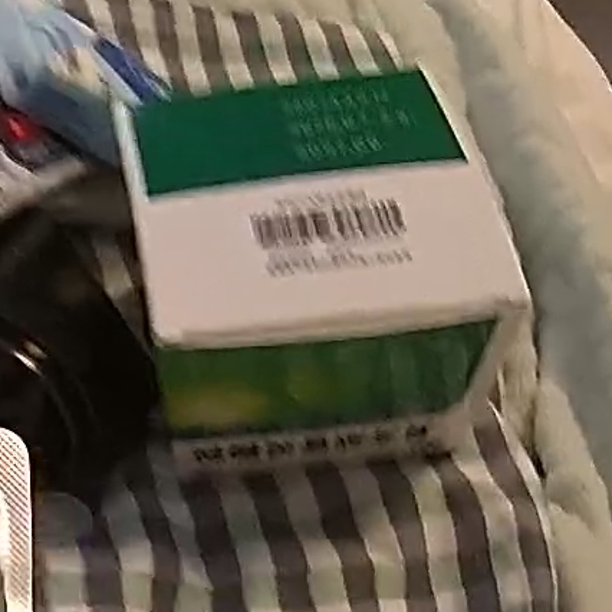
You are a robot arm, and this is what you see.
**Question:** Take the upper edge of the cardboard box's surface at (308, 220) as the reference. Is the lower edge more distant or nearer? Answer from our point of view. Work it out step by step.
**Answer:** Normal (right, down, forward): (0.07, -0.53, -0.85)
Result: nearer

